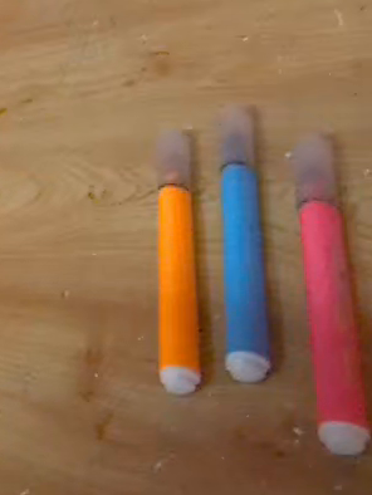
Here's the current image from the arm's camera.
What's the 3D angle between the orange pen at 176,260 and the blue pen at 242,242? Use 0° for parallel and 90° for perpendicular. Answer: 2°
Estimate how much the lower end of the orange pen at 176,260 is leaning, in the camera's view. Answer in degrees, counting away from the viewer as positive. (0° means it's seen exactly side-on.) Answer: -39
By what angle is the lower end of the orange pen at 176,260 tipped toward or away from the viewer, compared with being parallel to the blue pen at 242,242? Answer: toward the viewer by 1°
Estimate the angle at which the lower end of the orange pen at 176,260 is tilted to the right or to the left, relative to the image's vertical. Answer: to the right by 1°
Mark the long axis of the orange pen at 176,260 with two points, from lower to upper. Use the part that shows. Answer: 179,393 and 173,131
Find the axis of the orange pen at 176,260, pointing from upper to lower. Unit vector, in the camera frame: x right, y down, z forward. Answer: x=0.01, y=0.78, z=-0.62
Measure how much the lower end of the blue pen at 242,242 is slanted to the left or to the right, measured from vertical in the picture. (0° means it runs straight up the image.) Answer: to the right by 3°
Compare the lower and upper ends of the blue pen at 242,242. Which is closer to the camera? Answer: the lower end
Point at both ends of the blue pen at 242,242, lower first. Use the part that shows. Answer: 250,382 and 234,106
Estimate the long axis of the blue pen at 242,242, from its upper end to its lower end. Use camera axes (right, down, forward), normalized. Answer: x=-0.01, y=0.80, z=-0.60
